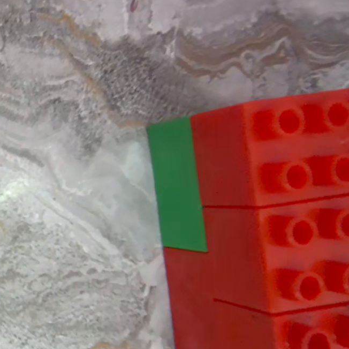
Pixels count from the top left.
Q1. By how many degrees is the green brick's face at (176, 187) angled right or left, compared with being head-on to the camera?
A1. 46 deg left

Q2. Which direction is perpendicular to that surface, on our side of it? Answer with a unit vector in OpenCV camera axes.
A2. [-0.72, 0.11, -0.69]

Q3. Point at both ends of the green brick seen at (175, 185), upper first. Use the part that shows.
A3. (169, 120) and (182, 251)

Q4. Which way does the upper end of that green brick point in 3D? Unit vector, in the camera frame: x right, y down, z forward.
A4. [-0.09, -0.99, -0.06]

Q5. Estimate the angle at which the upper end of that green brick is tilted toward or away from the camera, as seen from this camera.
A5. 5 deg toward the camera

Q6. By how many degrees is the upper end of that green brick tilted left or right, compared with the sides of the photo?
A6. 6 deg left

